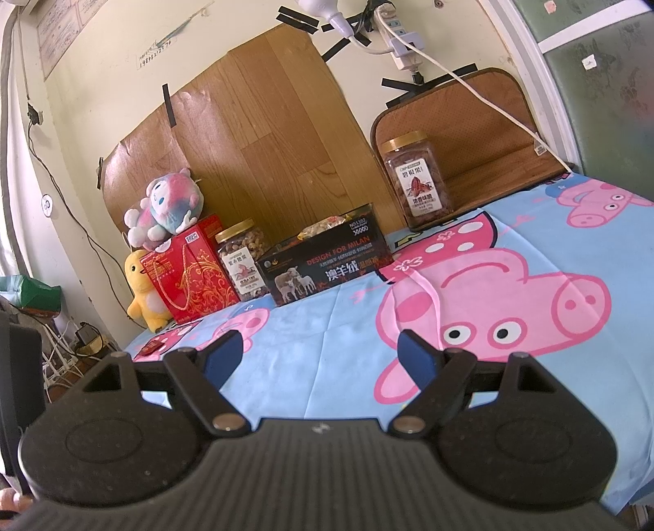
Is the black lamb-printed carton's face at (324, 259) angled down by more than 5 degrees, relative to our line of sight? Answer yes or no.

yes

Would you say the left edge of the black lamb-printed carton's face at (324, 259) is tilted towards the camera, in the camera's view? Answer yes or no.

no

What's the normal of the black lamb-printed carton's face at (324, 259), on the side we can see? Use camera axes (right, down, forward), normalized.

[-0.14, 0.30, -0.94]

